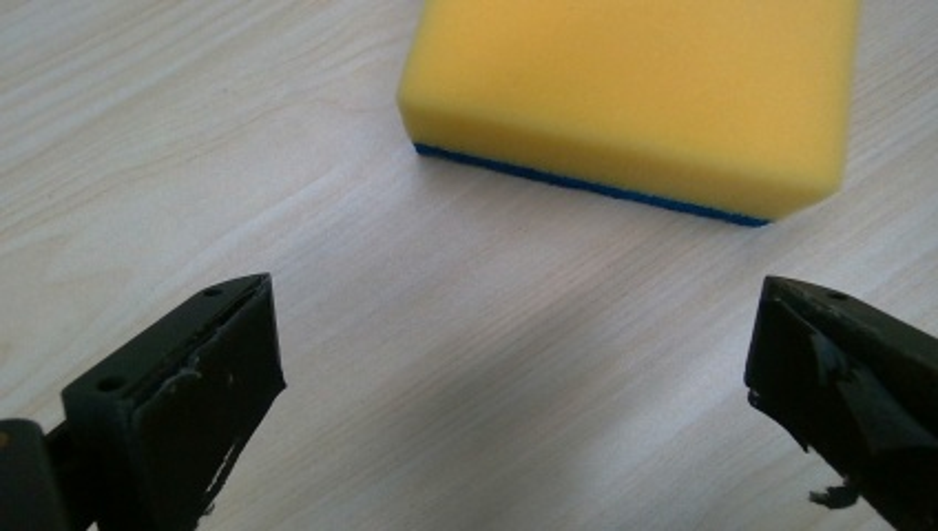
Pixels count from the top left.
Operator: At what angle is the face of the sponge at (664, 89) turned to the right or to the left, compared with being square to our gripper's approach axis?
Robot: To the left by 1°
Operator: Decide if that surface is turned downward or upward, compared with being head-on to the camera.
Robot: Upward
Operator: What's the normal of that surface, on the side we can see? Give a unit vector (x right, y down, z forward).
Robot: [-0.01, -0.16, -0.99]
